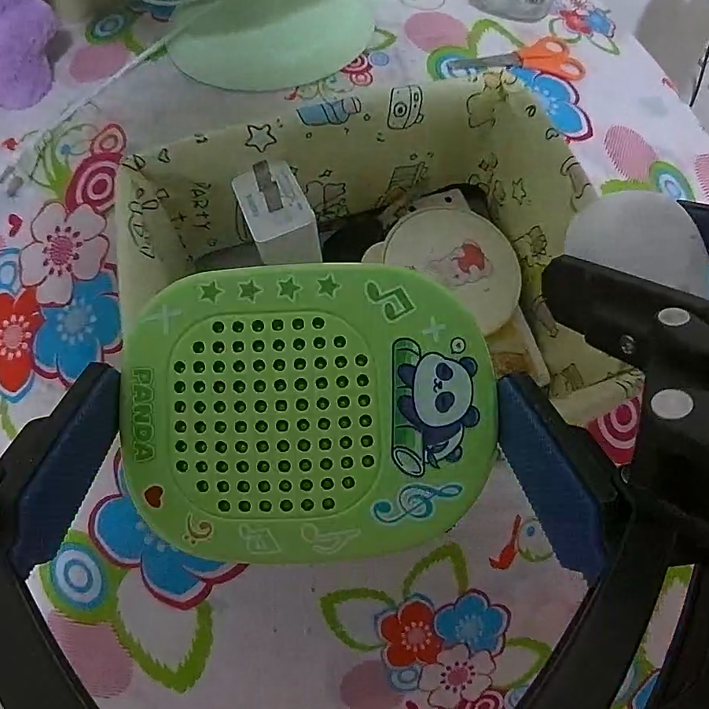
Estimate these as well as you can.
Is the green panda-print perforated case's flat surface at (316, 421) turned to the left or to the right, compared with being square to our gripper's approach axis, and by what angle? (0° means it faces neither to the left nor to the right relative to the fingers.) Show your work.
Normal (right, down, forward): x=0.09, y=-0.13, z=-0.99
Fingers: x=-0.11, y=-0.49, z=0.87
Result: left by 2°
